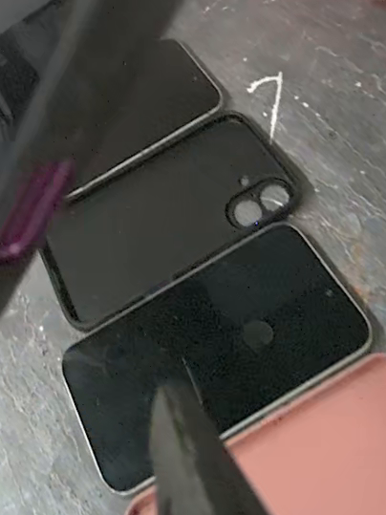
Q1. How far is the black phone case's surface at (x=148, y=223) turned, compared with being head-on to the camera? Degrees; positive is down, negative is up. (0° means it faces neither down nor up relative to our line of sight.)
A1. -27

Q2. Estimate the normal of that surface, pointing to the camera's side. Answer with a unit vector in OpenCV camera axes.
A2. [-0.09, -0.41, -0.91]

